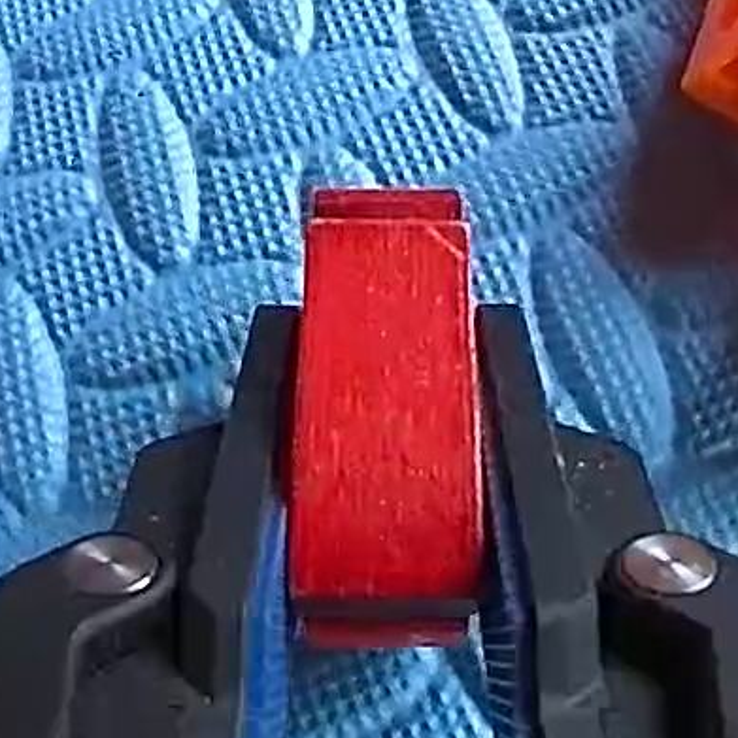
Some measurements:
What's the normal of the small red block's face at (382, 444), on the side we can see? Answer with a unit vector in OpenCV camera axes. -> (-0.06, -0.35, -0.93)
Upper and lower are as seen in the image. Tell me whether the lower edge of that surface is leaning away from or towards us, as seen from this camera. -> towards
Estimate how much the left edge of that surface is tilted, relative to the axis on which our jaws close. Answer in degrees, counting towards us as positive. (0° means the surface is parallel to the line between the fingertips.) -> -3
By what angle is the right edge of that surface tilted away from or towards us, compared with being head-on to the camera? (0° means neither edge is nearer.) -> towards by 3°
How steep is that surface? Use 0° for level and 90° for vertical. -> 1°
